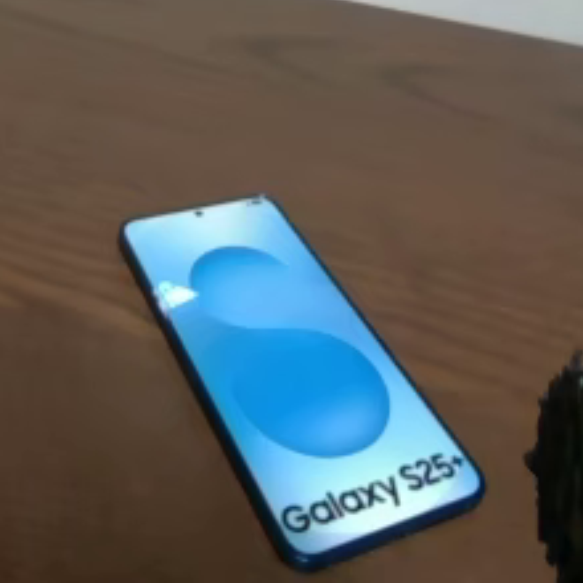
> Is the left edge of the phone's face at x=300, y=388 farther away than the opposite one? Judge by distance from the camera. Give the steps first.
Normal (right, down, forward): [0.19, -0.71, -0.68]
Result: No
